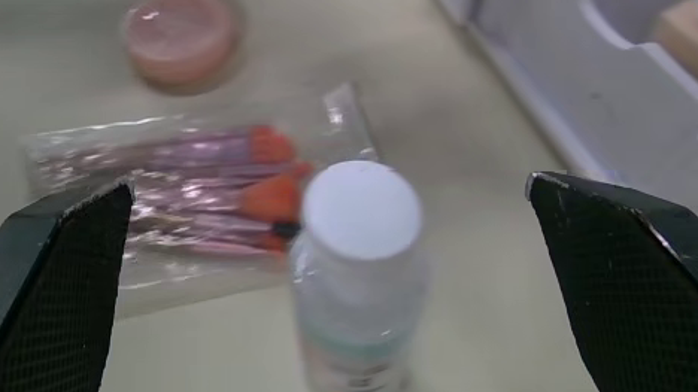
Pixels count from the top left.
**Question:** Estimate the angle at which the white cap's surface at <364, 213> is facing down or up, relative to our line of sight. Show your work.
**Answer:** Normal (right, down, forward): [-0.50, -0.35, -0.79]
Result: up by 22°

